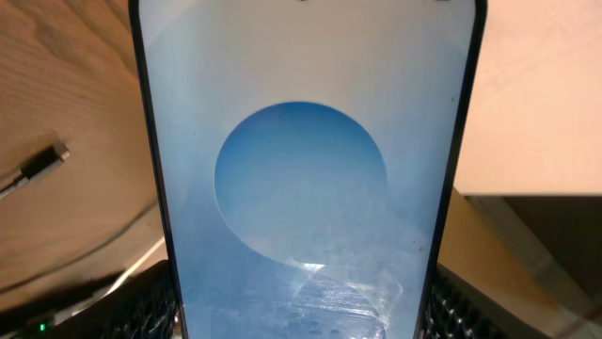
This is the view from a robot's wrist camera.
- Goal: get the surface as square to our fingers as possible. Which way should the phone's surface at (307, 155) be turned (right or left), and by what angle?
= 0°
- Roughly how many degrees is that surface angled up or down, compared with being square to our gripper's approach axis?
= up by 6°
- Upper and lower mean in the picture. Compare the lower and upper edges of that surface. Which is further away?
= lower
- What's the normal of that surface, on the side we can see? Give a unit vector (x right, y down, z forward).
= x=-0.01, y=0.35, z=-0.94
